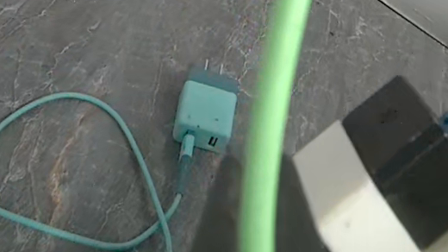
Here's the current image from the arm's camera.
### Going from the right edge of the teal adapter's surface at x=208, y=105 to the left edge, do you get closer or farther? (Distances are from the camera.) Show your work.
Normal (right, down, forward): x=0.32, y=-0.41, z=-0.85
Result: Closer.

